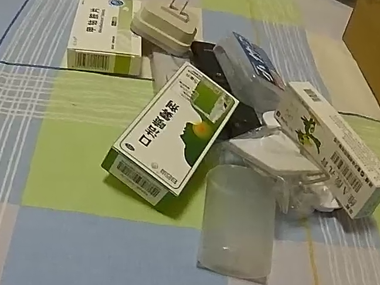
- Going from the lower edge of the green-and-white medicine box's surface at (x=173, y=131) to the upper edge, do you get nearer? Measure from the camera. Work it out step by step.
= Normal (right, down, forward): [0.42, -0.49, -0.76]
Result: No
